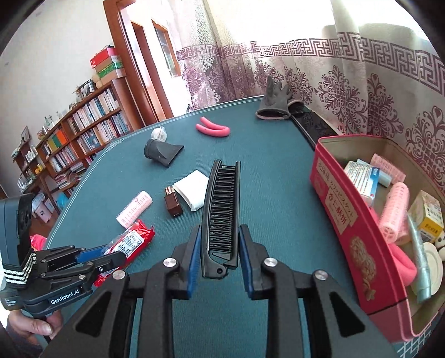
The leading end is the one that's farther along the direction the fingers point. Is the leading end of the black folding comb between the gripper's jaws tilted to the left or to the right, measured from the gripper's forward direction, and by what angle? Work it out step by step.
Ends: upper (225, 159); lower (218, 279)
Axis, lower to upper (right, down, forward): x=0.04, y=-0.73, z=0.68
Fingers: x=-0.02, y=-0.21, z=0.98
Result: To the right by 4°.
